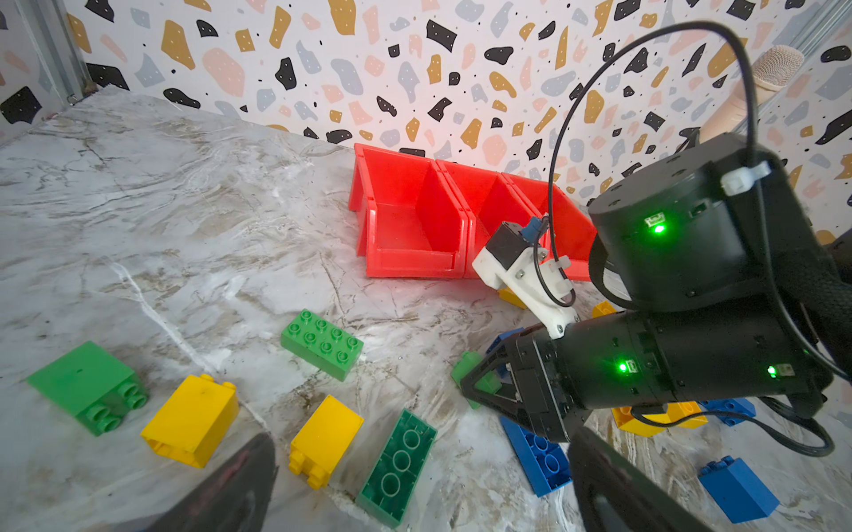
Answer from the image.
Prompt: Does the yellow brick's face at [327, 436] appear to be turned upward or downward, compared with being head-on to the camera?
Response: Up.

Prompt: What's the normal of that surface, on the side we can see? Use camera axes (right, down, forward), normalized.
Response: [0.31, -0.73, -0.60]

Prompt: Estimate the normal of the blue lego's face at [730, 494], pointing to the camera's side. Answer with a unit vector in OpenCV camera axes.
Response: [-0.88, 0.02, -0.47]

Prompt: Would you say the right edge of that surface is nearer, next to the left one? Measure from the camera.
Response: Yes.

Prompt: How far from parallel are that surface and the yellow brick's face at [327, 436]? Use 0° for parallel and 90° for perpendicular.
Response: 89°.

